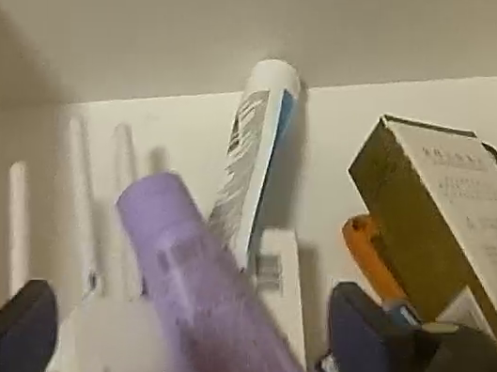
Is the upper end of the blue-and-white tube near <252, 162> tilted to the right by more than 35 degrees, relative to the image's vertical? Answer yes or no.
no
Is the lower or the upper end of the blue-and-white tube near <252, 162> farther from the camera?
the upper end
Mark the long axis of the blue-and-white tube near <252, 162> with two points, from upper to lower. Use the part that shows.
<280, 59> and <223, 265>
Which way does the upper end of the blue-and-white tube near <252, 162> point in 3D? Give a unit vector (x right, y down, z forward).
x=0.18, y=-0.65, z=0.74
